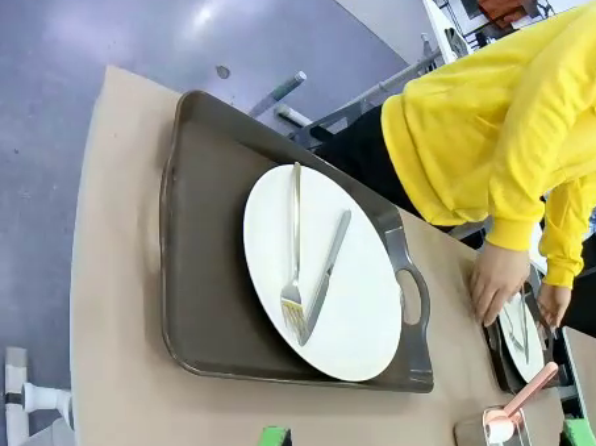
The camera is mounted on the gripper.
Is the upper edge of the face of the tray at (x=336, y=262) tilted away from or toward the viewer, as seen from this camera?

Away from the viewer

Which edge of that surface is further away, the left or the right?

The right edge

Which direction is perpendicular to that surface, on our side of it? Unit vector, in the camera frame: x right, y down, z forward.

x=0.64, y=-0.42, z=-0.64

